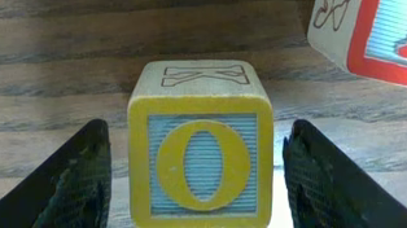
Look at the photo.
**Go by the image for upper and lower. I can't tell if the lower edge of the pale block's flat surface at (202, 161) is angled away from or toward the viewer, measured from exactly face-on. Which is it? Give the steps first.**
Normal (right, down, forward): [0.02, 0.33, -0.94]
Result: Away

